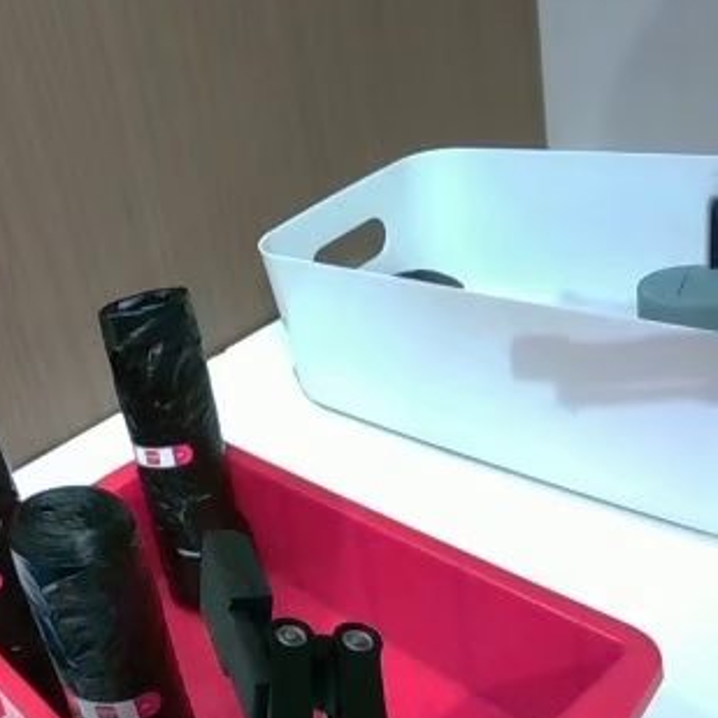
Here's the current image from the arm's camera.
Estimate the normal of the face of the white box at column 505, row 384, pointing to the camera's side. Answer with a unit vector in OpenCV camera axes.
(-0.60, 0.51, -0.61)
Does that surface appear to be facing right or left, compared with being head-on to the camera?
Left
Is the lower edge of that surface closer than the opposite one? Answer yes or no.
No
